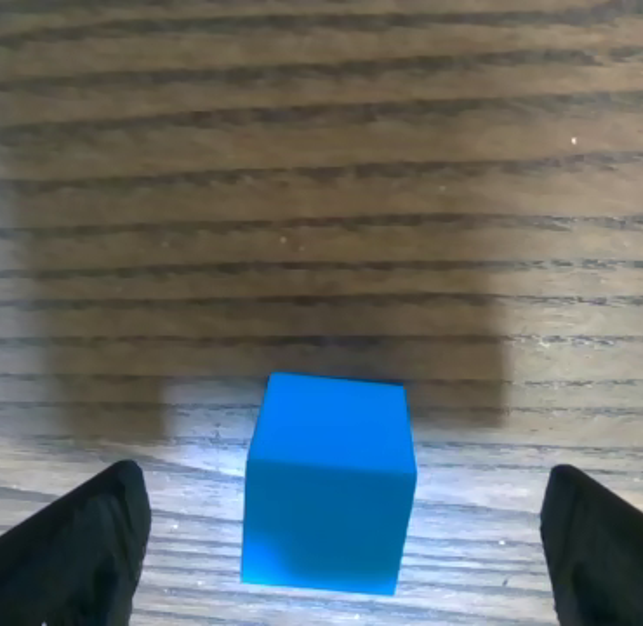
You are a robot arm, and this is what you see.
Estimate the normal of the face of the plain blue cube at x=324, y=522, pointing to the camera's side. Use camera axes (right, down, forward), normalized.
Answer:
x=-0.03, y=0.28, z=-0.96
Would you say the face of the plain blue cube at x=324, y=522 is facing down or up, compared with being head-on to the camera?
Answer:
down
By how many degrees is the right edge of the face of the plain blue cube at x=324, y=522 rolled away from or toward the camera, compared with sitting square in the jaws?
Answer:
away by 1 deg
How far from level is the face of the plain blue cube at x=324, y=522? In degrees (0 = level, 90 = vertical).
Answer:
4 deg
